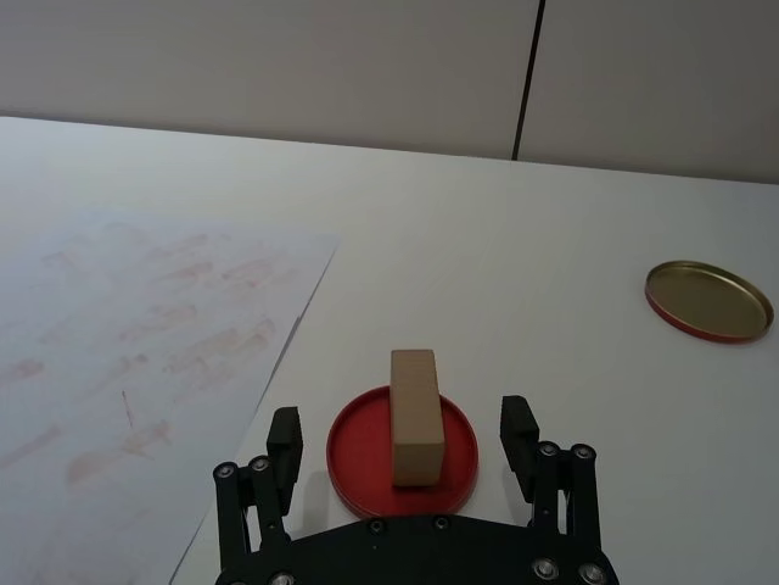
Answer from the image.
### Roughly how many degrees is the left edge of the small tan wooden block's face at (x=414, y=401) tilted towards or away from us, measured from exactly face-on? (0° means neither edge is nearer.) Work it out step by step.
Normal (right, down, forward): (0.00, -0.73, -0.68)
Result: 3 deg towards us

